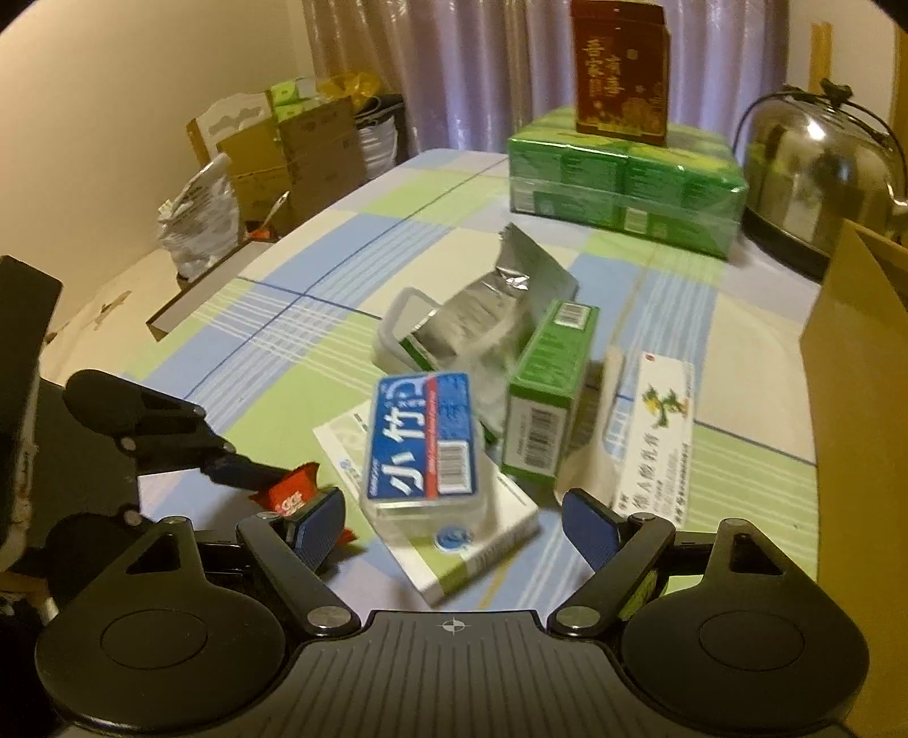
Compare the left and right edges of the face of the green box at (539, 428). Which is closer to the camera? right
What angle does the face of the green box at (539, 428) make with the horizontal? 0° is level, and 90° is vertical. 74 deg
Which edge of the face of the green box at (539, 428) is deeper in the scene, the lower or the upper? lower
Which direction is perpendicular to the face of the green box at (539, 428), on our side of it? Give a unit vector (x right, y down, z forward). (-0.39, 0.45, -0.80)
